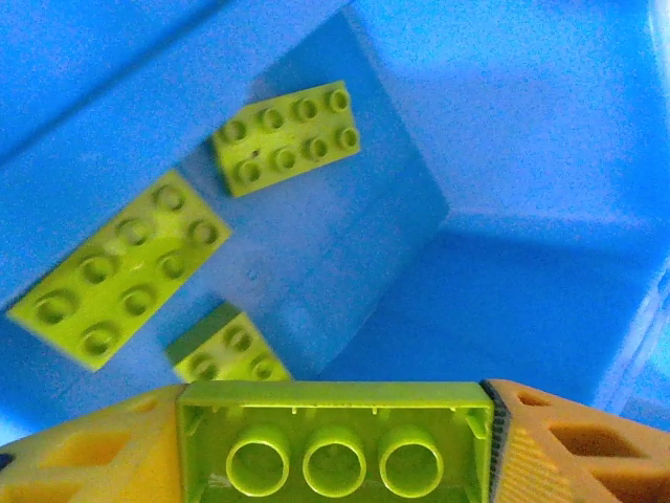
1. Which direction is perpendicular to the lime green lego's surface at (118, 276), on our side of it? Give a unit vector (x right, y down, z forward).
[0.58, 0.09, -0.81]
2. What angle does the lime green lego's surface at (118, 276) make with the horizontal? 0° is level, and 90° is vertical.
4°
